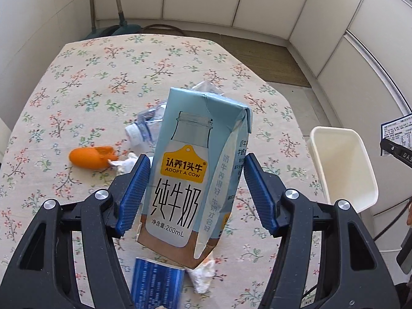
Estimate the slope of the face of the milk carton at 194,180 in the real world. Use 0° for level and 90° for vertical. 33 degrees
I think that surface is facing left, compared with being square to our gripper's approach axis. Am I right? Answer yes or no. Yes
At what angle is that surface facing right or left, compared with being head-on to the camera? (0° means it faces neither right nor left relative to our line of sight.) Left by 14 degrees
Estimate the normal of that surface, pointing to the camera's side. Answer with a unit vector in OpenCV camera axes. x=-0.18, y=0.01, z=-0.98
